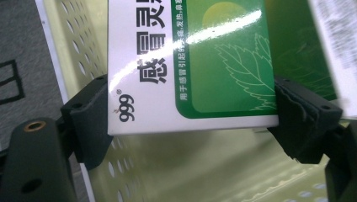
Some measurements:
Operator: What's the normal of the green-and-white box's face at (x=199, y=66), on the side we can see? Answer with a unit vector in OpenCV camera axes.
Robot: [0.06, -0.17, -0.98]
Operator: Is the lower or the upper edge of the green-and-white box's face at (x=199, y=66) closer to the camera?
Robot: the lower edge
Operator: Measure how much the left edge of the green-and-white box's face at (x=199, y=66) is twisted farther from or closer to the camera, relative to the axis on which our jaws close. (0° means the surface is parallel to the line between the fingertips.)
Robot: 3° closer to the camera
